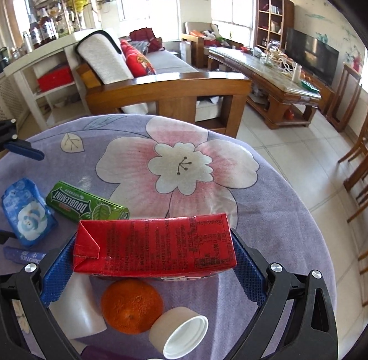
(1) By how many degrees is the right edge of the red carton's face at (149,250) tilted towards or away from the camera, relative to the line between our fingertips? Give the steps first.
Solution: Normal (right, down, forward): x=0.05, y=-0.58, z=-0.81
Line between the fingertips: x=0.98, y=0.01, z=0.19
Result: towards the camera by 6°
